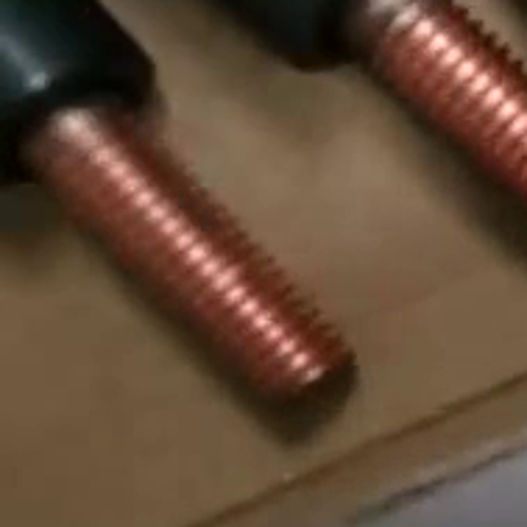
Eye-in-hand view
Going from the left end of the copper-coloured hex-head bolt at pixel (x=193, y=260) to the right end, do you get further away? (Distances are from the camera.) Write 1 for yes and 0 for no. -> 0
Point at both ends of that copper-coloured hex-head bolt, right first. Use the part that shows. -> (x=328, y=387) and (x=46, y=119)
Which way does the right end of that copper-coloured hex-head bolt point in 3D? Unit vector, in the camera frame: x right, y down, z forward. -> [0.67, 0.72, -0.19]
